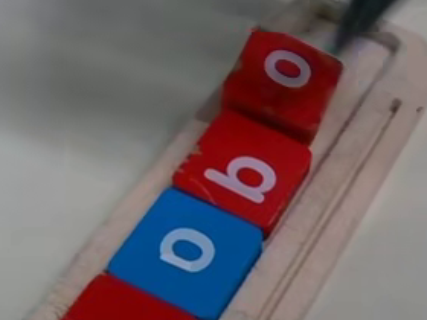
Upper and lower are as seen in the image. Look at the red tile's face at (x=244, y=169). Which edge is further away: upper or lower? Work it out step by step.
Normal (right, down, forward): x=0.01, y=-0.58, z=-0.81
Result: upper
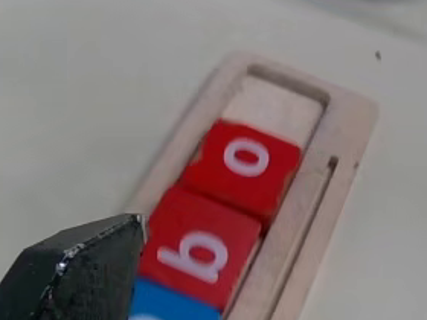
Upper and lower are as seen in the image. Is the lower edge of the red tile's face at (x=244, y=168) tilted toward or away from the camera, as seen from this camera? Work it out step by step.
Normal (right, down, forward): x=0.10, y=-0.56, z=-0.82
Result: toward
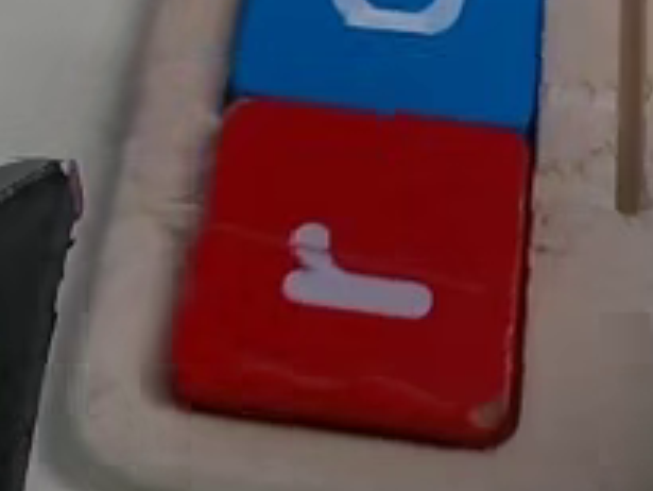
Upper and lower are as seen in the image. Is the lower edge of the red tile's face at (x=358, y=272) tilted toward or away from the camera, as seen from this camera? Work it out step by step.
Normal (right, down, forward): x=0.02, y=-0.40, z=-0.91
Result: toward
